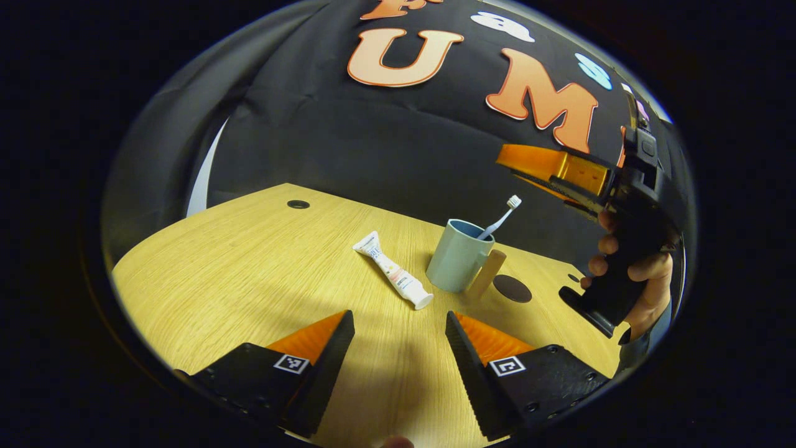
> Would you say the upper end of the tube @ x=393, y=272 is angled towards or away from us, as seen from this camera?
Away from us
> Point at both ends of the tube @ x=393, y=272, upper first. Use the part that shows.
x=362, y=238 and x=426, y=306
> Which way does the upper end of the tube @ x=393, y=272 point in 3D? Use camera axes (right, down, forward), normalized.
[-0.56, -0.50, 0.66]
